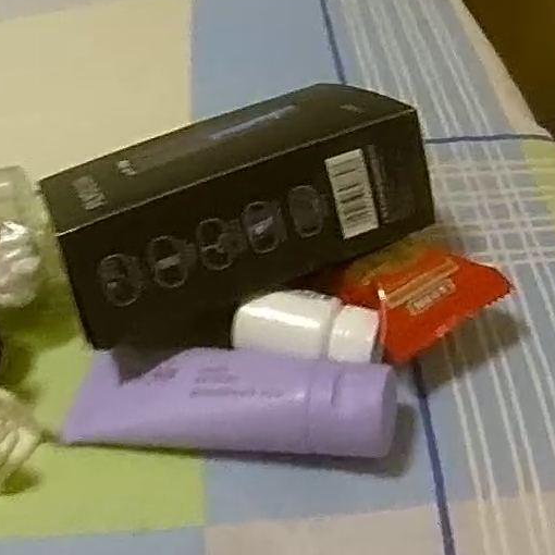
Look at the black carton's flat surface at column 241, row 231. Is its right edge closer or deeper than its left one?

deeper

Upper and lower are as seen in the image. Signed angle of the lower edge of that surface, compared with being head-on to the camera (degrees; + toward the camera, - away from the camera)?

-17

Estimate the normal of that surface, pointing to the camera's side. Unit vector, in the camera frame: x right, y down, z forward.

x=0.34, y=0.33, z=-0.88

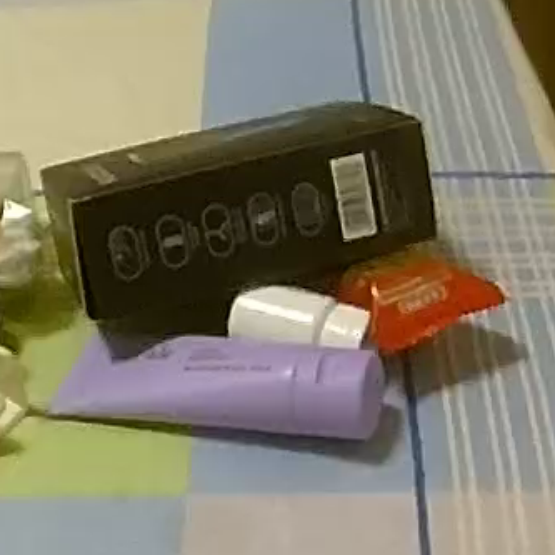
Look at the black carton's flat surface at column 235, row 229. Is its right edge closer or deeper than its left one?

deeper

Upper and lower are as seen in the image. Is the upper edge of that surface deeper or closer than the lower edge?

closer

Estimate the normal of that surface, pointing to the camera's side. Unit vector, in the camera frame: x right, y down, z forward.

x=0.30, y=0.22, z=-0.93

